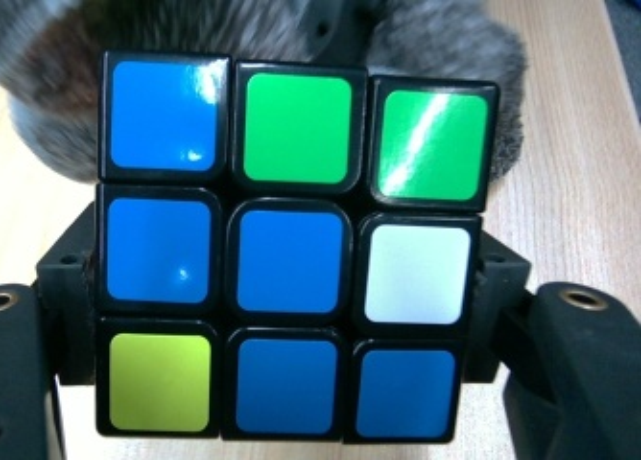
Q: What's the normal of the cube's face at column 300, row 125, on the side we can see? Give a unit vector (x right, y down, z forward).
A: [0.18, 0.27, -0.94]
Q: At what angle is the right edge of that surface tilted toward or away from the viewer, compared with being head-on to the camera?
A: 8° away
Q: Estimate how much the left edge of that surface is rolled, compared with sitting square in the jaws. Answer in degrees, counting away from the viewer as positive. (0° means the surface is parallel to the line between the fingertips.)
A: 1
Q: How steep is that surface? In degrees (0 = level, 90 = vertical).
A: 45°
